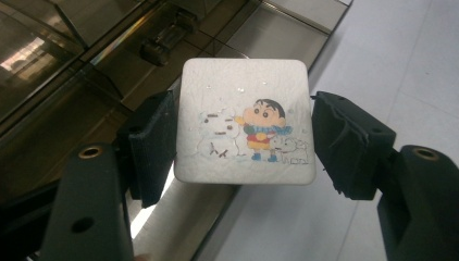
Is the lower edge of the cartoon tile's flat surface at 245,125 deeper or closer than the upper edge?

Closer

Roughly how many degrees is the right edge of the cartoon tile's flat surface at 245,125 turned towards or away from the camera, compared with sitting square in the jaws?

Towards by 1°

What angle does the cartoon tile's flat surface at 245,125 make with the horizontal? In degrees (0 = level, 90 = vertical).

10°

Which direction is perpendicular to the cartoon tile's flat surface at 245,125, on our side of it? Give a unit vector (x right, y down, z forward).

[-0.02, -0.27, -0.96]

